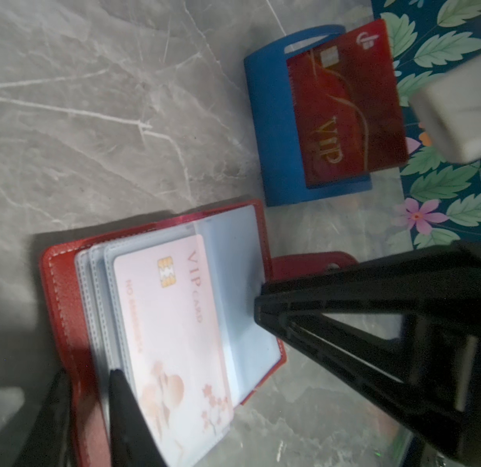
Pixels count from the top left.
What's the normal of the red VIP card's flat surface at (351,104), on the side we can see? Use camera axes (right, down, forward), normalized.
(-0.05, 0.08, -1.00)
